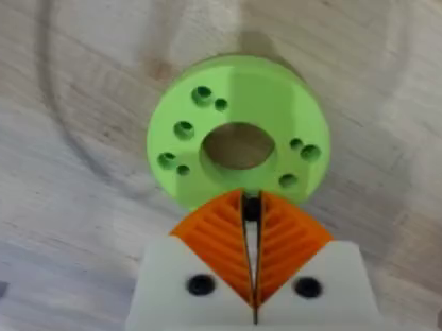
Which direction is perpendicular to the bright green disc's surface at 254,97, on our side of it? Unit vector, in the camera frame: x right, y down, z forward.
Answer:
[-0.07, 0.50, -0.86]
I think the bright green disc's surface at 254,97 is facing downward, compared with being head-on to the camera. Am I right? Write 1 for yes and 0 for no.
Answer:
1
